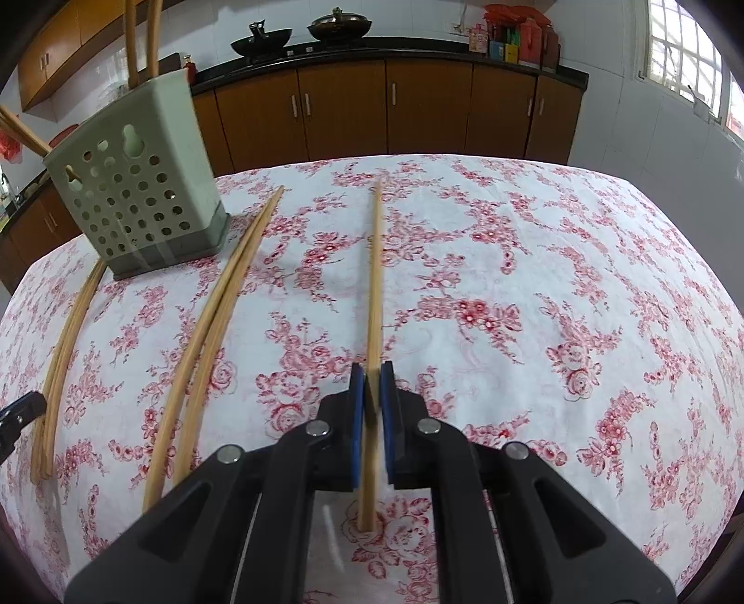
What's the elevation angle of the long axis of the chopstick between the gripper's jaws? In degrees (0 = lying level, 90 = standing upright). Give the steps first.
Ends: upper (378, 181); lower (367, 531)
Axis, lower to upper (right, down, forward): (0.03, -0.76, 0.65)
Up: (-0.02, -0.64, -0.77)
Result: 1 degree.
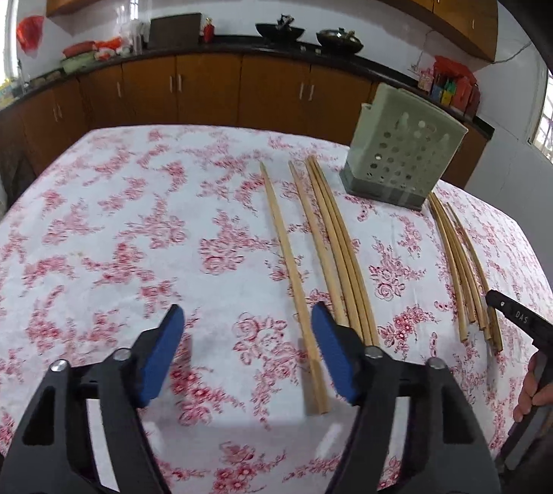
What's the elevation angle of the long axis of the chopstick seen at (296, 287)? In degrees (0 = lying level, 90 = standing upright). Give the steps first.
Ends: upper (260, 161); lower (325, 413)
Axis, lower to upper (right, down, forward): (-0.19, -0.77, 0.61)
Up: (0.18, -0.64, -0.75)
Result: 0 degrees.
